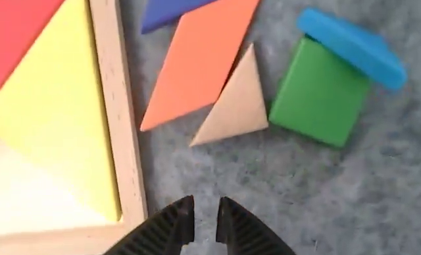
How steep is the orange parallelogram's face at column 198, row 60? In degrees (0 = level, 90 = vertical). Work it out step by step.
Normal (right, down, forward): x=0.02, y=0.14, z=-0.99
Up: x=0.03, y=0.19, z=-0.98
Result: 3 degrees

